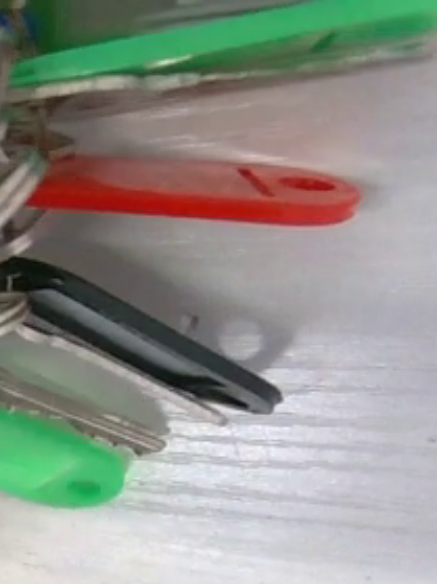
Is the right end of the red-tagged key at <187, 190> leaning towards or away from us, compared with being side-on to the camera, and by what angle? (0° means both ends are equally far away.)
3 degrees towards

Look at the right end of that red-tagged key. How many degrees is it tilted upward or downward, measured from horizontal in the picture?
4 degrees down

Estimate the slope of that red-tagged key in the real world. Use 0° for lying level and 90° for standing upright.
2 degrees

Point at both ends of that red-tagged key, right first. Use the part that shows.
<360, 201> and <33, 180>

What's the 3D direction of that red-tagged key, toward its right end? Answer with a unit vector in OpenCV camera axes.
x=0.99, y=0.16, z=0.01

